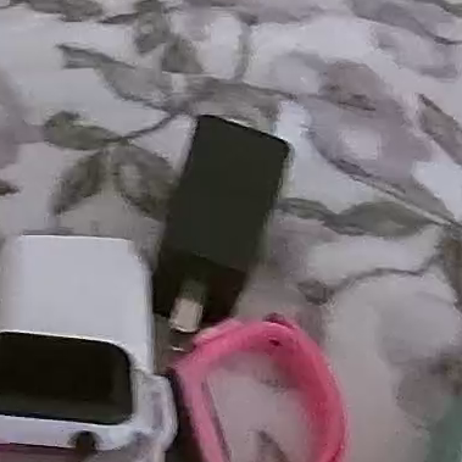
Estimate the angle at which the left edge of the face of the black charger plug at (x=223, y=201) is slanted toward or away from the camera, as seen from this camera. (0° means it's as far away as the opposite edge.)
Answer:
14 deg toward the camera
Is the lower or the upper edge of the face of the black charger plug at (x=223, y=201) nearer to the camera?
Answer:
the lower edge
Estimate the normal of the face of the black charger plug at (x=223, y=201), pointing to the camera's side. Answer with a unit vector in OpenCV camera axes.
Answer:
x=0.22, y=-0.50, z=-0.84
